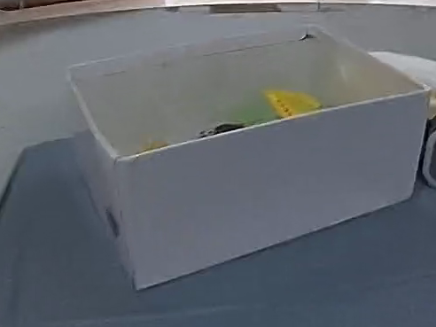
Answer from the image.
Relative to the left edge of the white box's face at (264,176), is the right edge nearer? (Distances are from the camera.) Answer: No
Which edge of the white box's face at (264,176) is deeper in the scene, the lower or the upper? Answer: Lower
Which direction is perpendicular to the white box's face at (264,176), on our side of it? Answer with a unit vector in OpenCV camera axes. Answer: [0.41, 0.46, -0.78]
